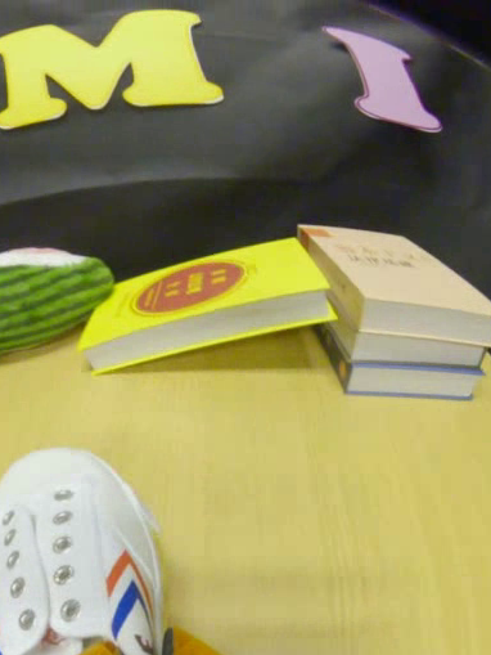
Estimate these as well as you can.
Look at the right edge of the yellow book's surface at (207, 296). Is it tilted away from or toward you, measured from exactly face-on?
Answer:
Toward
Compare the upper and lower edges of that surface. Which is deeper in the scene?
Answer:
Upper
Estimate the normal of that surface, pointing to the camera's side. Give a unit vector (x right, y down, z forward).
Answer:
[-0.27, -0.80, -0.53]
